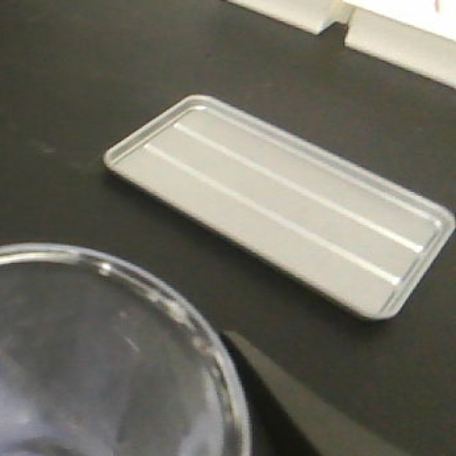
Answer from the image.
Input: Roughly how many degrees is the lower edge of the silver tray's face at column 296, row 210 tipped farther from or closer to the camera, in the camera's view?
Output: closer by 50°
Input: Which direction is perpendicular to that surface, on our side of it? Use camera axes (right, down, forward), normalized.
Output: (0.21, -0.73, -0.65)
